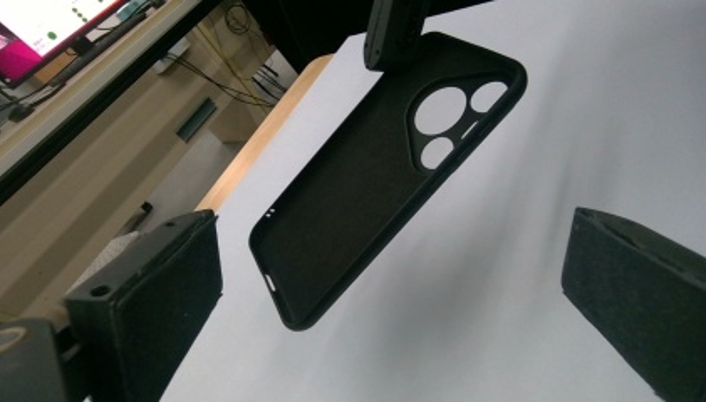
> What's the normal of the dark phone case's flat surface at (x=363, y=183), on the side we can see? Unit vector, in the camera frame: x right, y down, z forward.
(-0.56, -0.40, -0.72)
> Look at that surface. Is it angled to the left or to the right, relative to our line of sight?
Left
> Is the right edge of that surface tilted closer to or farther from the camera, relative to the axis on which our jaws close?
Closer
